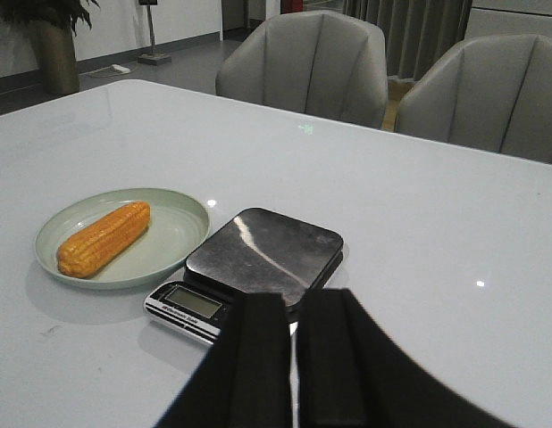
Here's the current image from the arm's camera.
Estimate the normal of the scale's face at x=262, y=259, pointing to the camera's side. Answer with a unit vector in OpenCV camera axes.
x=0.02, y=-0.84, z=-0.54
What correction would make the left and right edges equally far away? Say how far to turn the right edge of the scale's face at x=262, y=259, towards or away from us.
0 deg
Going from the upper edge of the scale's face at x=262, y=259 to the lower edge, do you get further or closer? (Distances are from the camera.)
closer
